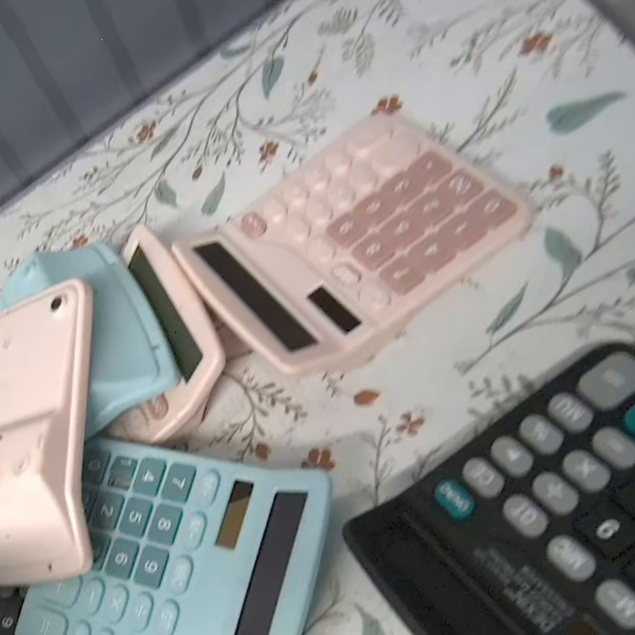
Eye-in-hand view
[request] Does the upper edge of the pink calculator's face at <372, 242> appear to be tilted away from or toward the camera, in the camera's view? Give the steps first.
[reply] Normal (right, down, forward): [-0.12, -0.65, -0.75]
Result: Away from the camera.
